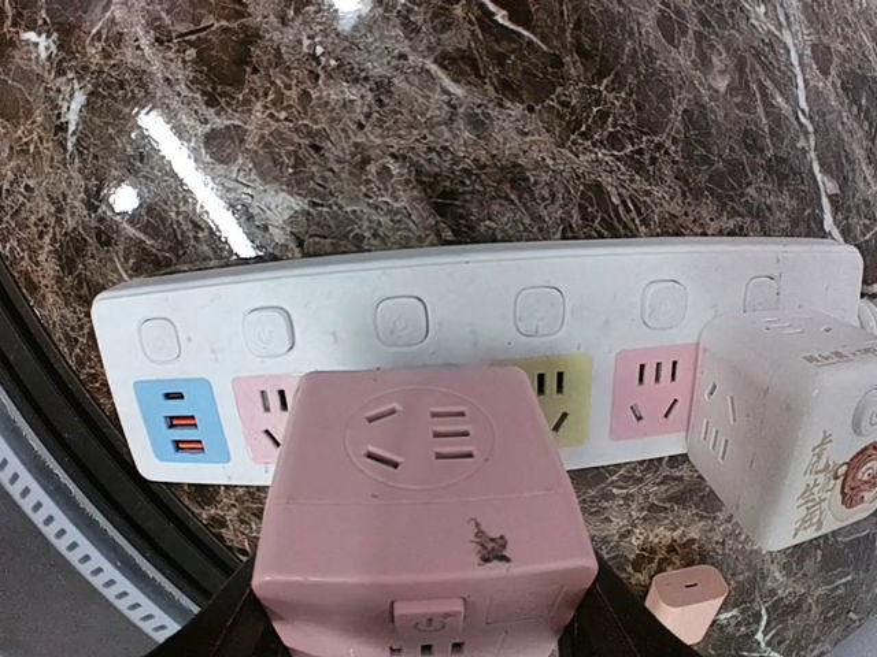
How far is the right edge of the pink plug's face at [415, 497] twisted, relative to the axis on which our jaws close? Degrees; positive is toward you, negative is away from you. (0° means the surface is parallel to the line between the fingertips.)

0

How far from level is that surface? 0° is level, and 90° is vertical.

76 deg

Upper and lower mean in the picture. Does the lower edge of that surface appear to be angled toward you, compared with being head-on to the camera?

Yes

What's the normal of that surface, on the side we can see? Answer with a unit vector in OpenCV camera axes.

(0.01, -0.87, -0.50)

